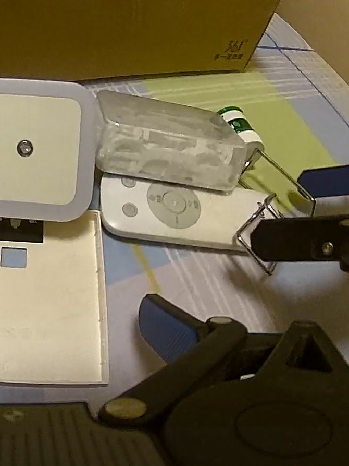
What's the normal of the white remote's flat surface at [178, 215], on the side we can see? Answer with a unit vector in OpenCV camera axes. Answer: (0.40, -0.41, -0.82)
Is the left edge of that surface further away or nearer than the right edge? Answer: nearer
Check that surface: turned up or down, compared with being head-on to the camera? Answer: up
